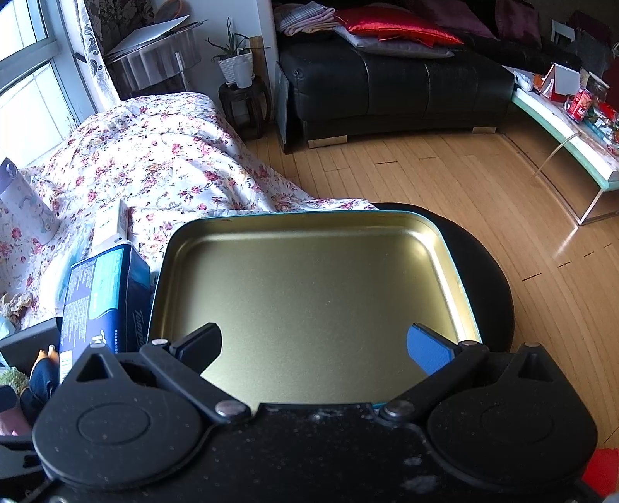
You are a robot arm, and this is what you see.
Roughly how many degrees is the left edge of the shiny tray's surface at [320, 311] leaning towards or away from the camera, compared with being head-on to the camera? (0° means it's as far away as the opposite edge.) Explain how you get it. Normal (right, down, forward): x=0.01, y=-0.57, z=-0.82
Result: towards the camera by 3°
